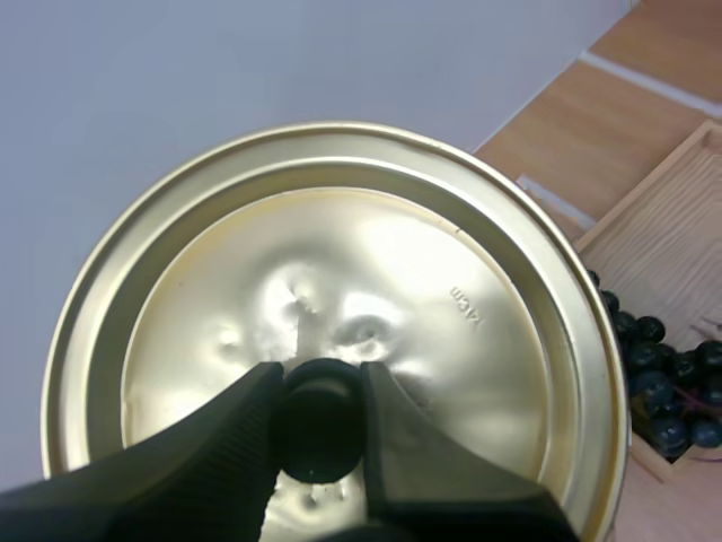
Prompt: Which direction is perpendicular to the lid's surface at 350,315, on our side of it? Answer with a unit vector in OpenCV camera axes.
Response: [-0.09, -0.06, -0.99]

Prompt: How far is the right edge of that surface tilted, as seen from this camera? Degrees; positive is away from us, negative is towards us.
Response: -7

